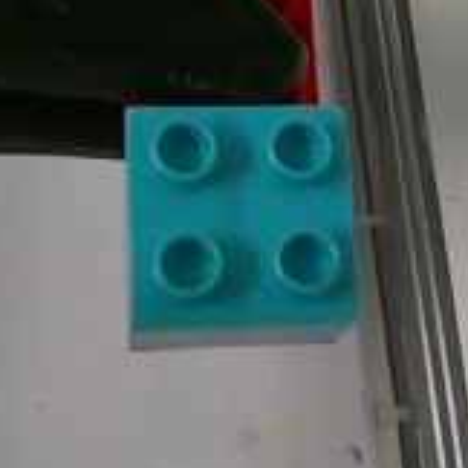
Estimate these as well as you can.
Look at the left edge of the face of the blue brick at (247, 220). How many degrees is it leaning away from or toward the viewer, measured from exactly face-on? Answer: 1° toward the viewer
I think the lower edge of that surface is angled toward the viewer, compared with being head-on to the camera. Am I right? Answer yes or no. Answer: yes
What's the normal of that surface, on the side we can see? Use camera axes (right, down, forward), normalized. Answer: [0.01, -0.23, -0.97]
